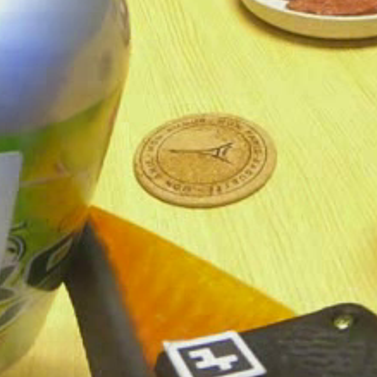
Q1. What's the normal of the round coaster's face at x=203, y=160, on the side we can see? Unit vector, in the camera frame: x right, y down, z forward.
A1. x=0.01, y=-0.59, z=-0.80

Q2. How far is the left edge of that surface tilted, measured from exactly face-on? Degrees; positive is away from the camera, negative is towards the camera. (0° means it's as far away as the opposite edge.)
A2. -1

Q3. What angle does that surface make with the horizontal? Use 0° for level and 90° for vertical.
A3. 1°

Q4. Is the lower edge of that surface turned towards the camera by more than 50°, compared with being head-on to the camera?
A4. no

